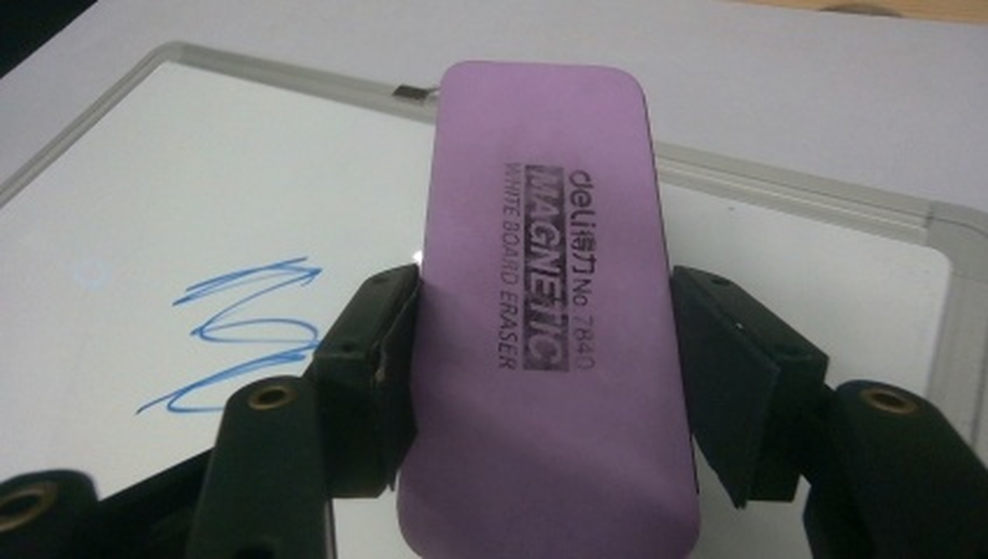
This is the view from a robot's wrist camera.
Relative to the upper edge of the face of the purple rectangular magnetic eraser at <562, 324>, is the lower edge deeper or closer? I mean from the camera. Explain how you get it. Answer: Normal (right, down, forward): [-0.03, -0.38, -0.93]
Result: Closer.
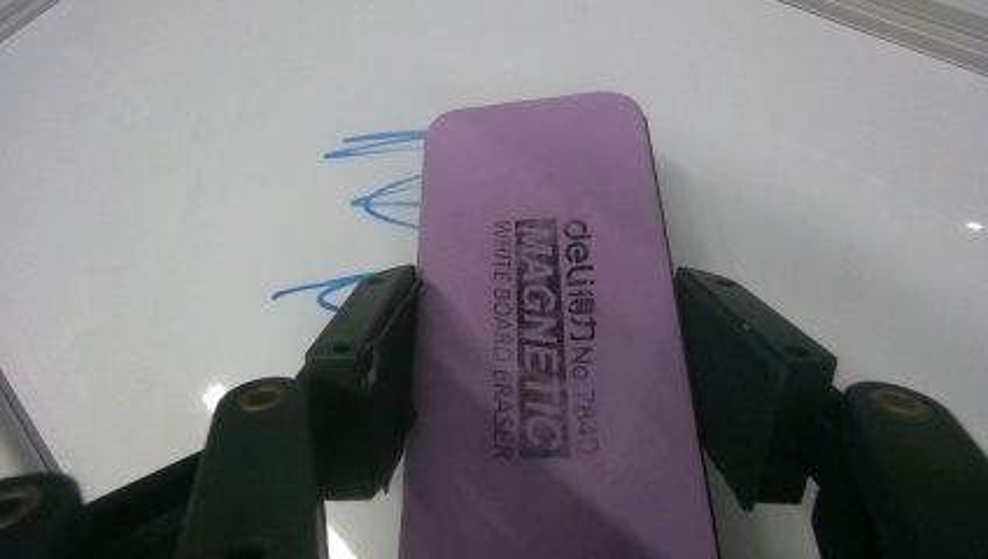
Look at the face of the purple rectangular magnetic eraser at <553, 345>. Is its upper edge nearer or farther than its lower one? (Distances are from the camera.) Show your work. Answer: Normal (right, down, forward): [-0.14, -0.33, -0.93]
Result: Farther.
